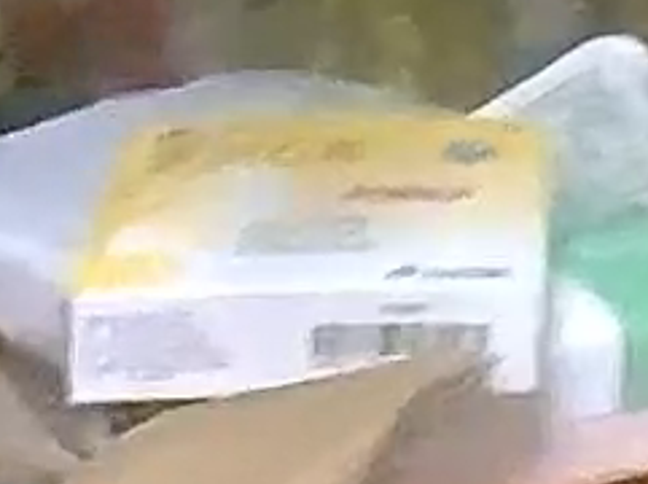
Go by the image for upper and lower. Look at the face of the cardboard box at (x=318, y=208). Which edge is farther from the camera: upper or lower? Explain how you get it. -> Normal (right, down, forward): x=0.00, y=-0.89, z=-0.45
Result: upper
